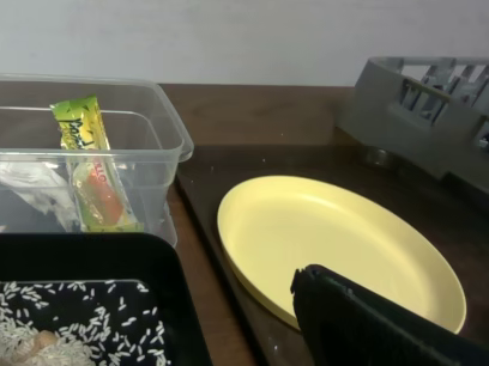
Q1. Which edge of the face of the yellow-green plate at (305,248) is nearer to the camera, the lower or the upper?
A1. Lower

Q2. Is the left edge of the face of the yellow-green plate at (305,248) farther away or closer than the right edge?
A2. Closer

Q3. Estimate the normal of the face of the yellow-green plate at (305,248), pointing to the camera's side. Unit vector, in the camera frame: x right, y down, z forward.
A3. [0.28, -0.78, -0.56]

